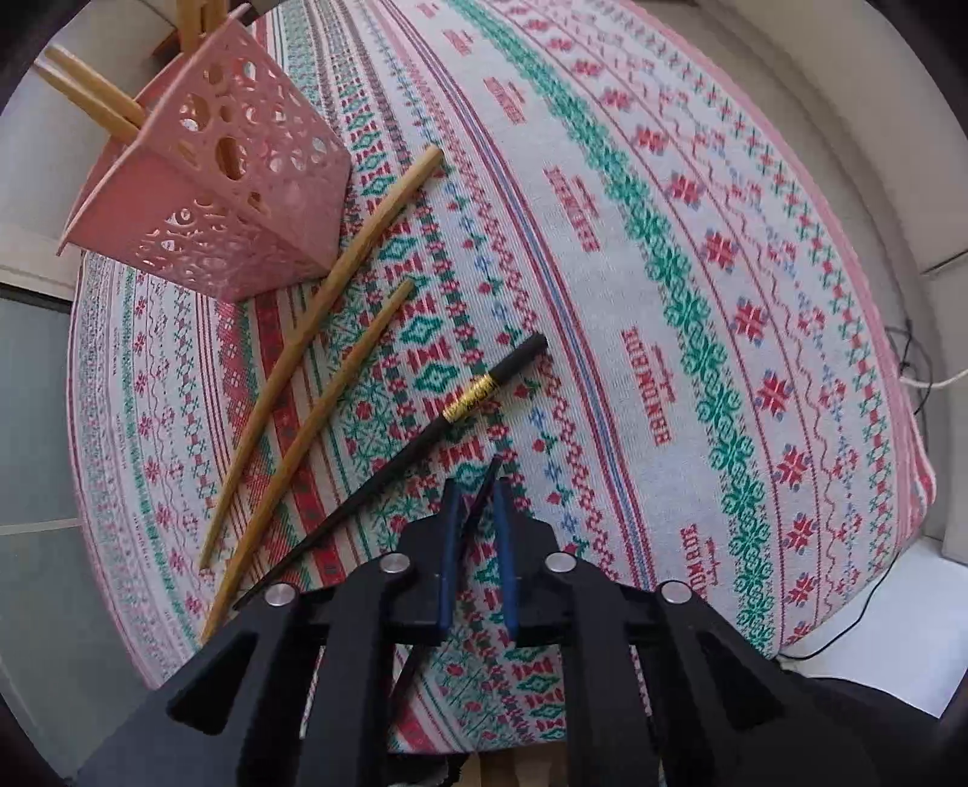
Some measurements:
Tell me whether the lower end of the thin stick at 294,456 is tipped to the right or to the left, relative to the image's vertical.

To the left

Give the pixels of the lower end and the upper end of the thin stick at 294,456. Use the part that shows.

205,643 and 411,280

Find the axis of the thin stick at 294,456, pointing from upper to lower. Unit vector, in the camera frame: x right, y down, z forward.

(-0.59, 0.80, 0.03)

